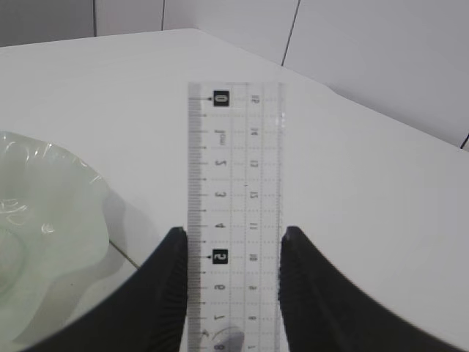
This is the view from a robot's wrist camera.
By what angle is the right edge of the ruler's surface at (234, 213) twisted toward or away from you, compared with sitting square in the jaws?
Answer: 4° away.
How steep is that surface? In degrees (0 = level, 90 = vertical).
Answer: 59°.
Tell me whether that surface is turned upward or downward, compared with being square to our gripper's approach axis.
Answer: Up.
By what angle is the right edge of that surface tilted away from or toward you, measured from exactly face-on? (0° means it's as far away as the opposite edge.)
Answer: 6° away.
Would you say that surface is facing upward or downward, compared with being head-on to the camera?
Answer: Down.
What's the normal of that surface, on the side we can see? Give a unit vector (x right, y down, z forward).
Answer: (0.10, 0.09, -0.99)
